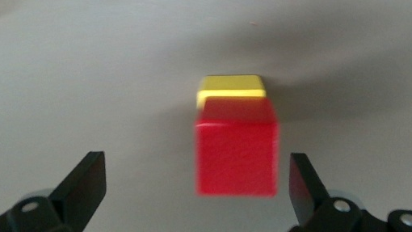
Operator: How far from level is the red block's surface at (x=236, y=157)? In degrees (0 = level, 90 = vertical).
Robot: 2°
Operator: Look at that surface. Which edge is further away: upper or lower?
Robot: lower
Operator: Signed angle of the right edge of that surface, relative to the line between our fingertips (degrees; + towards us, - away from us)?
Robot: 3
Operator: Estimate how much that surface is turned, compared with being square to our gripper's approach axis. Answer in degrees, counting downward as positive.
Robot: 3
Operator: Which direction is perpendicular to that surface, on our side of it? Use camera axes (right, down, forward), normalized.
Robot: (-0.09, 0.36, -0.93)
